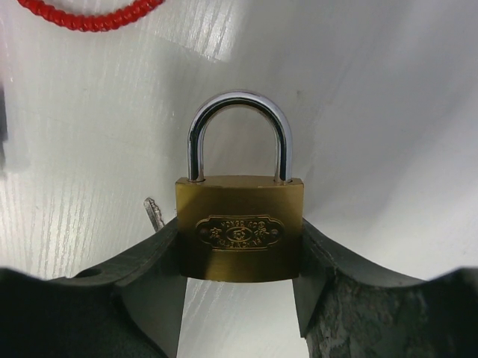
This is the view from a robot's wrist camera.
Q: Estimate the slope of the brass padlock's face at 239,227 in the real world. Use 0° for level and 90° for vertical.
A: 23 degrees
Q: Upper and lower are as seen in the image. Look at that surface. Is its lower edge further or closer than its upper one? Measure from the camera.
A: further
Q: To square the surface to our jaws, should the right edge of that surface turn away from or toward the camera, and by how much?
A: turn it away from the camera by 2 degrees
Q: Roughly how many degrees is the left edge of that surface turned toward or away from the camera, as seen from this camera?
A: away by 3 degrees
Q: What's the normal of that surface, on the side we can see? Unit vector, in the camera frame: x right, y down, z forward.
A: [-0.04, 0.12, -0.99]
